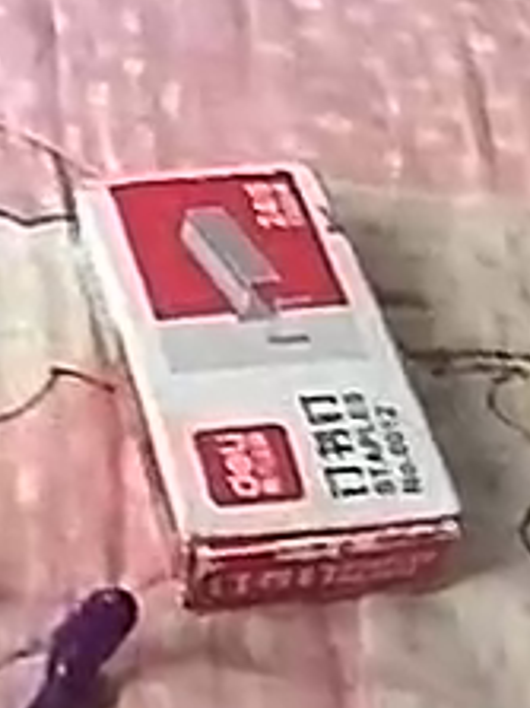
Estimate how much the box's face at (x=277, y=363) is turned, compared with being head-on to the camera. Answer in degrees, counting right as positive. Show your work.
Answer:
Normal (right, down, forward): (0.12, -0.71, -0.70)
Result: 10
